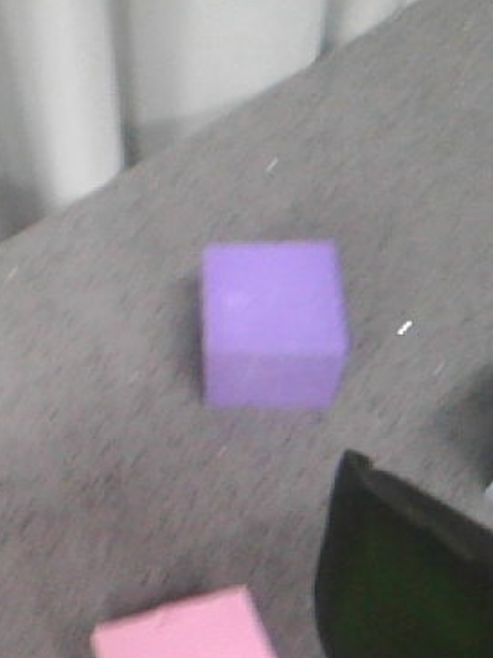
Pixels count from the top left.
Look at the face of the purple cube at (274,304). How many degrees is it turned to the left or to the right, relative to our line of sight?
6 degrees to the right.
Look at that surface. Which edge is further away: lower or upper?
The upper edge.
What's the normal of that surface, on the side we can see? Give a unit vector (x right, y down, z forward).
(0.07, -0.50, -0.86)
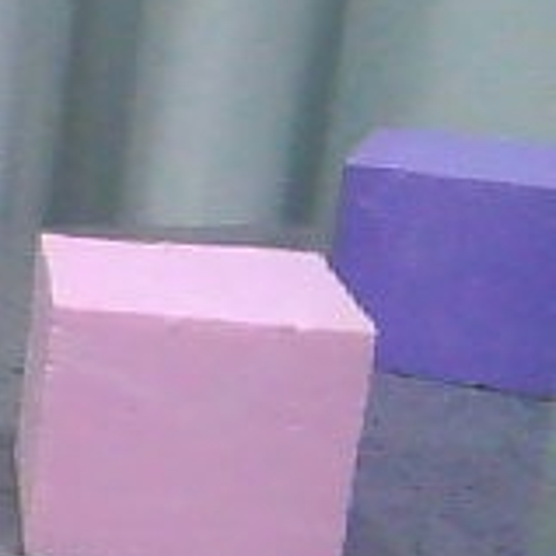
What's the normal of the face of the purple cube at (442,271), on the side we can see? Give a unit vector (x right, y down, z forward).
(-0.19, 0.23, -0.95)
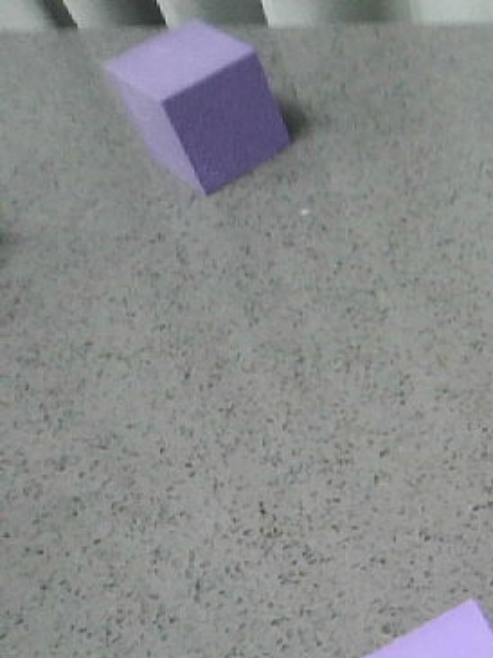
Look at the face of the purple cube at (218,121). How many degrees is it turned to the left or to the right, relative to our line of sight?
31 degrees to the right.
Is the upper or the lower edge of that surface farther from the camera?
The lower edge.
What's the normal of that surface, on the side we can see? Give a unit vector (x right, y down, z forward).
(0.52, 0.44, -0.73)
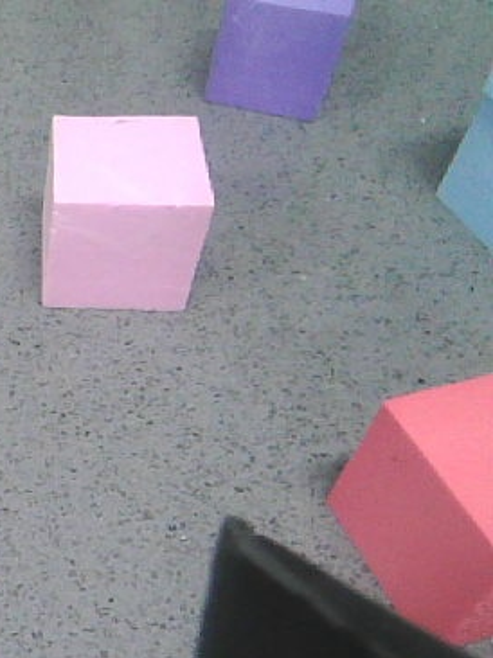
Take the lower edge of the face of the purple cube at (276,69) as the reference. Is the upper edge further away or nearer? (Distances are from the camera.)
Nearer.
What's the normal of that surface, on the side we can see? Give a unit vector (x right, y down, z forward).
(-0.19, 0.68, -0.71)
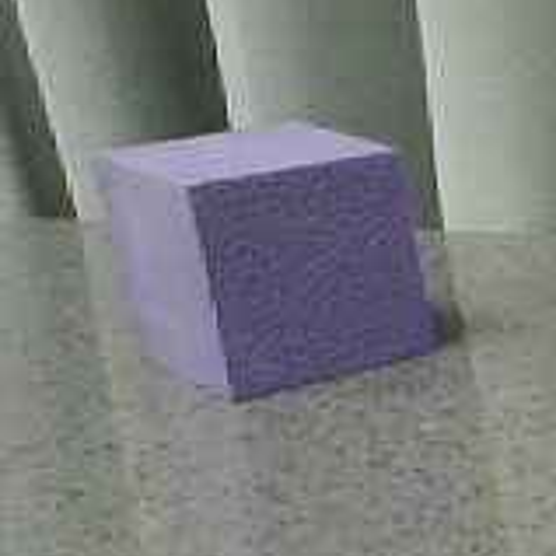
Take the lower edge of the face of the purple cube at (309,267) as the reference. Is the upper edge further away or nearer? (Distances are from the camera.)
Nearer.
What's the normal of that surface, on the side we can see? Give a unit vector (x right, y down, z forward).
(0.42, 0.16, -0.90)
